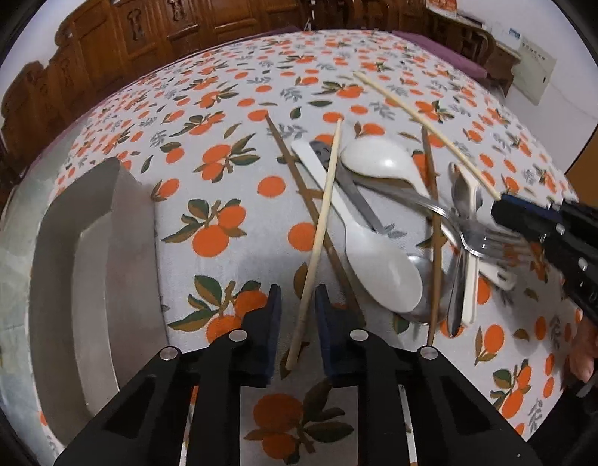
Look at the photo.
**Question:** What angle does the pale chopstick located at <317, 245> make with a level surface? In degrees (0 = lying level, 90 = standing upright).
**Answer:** 2°

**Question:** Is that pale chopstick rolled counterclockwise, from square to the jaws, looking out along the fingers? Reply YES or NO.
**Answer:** NO

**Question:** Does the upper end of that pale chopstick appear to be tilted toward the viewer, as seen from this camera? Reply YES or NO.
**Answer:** NO

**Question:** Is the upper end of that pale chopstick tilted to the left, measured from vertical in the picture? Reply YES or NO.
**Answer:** NO

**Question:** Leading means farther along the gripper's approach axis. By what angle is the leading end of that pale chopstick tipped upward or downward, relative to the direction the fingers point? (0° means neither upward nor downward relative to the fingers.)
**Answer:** Up by 50°

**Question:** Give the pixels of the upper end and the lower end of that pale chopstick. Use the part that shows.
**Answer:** <340, 119> and <290, 370>

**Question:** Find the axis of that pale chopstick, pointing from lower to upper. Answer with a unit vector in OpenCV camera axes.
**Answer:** x=0.21, y=-0.88, z=0.42

